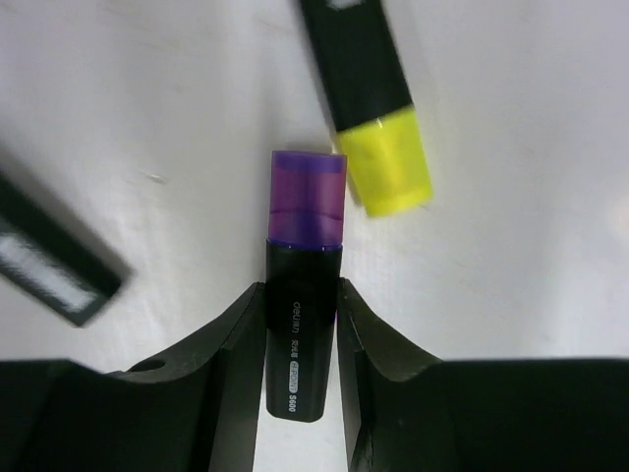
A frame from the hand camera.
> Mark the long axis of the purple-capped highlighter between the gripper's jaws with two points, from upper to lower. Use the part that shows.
<309, 152> and <294, 421>
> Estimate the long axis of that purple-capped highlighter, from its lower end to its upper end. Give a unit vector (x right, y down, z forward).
(0.06, -0.97, -0.22)
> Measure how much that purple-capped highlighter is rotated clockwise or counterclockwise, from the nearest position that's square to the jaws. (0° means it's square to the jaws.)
5° clockwise.
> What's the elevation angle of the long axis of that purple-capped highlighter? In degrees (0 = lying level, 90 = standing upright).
3°.
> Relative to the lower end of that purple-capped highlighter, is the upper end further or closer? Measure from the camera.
Closer.
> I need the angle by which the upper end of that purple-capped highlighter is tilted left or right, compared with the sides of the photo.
3° right.
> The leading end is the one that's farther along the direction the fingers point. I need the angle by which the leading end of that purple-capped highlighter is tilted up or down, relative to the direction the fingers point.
53° up.
